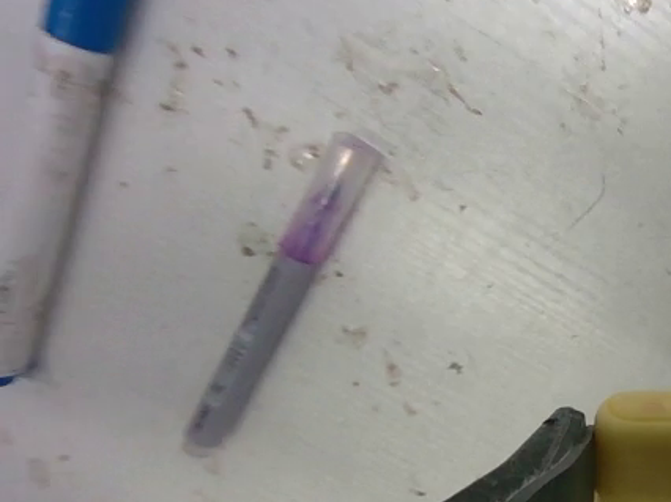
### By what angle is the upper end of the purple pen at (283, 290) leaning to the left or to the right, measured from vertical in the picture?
28 degrees right

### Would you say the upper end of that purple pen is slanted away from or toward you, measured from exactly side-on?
Toward

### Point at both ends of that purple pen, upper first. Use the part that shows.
(362, 139) and (198, 453)

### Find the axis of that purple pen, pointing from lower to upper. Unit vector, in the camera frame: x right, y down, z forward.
(0.42, -0.82, -0.39)

